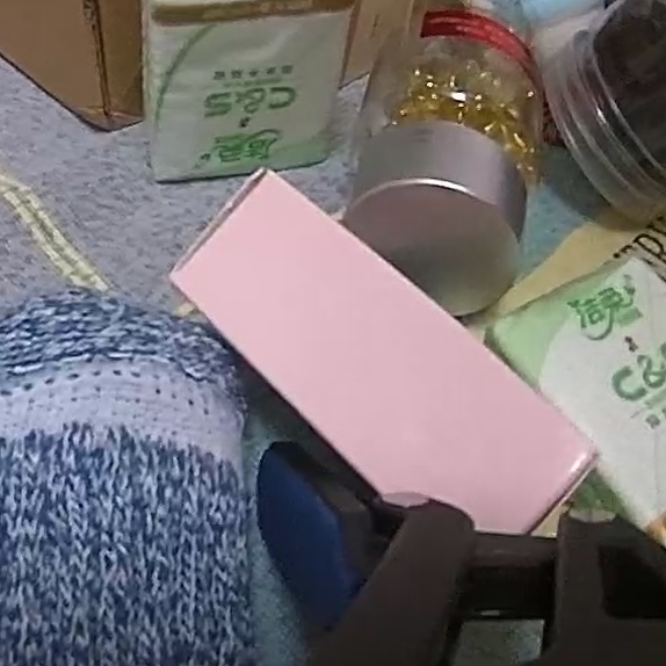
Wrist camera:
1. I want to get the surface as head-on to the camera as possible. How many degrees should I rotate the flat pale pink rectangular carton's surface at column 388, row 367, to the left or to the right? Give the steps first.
Normal (right, down, forward): (-0.25, -0.35, -0.90)
Result: Turn it 12° right.
